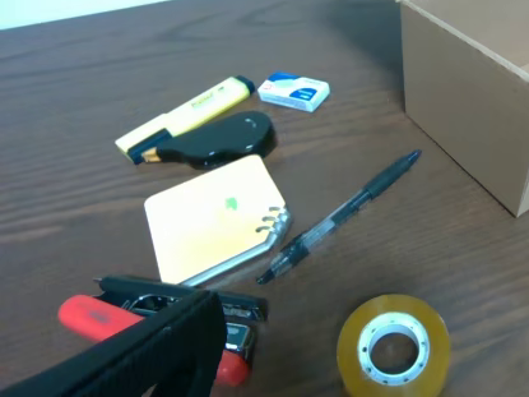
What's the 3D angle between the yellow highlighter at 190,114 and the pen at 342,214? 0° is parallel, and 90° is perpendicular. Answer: 3°
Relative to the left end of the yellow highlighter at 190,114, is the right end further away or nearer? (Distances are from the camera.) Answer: further away
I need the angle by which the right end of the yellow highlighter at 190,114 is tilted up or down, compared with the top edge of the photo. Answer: 28° up
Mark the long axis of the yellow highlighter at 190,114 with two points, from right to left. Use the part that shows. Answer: 252,82 and 121,150
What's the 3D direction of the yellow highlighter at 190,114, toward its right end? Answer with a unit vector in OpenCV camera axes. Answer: [0.77, -0.58, 0.28]
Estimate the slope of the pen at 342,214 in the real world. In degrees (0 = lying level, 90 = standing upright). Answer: 1°
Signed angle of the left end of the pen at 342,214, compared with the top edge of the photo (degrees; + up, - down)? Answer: -39
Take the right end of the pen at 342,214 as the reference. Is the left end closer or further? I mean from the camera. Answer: closer
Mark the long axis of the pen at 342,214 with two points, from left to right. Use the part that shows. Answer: 257,282 and 420,151
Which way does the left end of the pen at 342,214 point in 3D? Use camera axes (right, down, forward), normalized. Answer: [-0.79, 0.56, -0.24]
